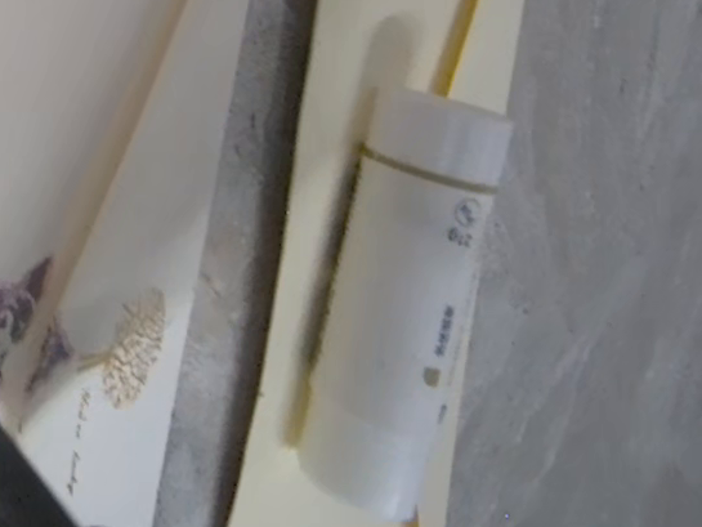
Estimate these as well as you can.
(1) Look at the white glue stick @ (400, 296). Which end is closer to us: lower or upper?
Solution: Upper
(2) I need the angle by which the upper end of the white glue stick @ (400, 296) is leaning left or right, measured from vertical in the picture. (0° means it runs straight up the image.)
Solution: 12 deg right
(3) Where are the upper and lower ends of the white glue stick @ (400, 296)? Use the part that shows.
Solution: (442, 97) and (355, 507)
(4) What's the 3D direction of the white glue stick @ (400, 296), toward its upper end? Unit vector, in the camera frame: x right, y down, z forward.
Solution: x=0.27, y=-0.93, z=-0.24
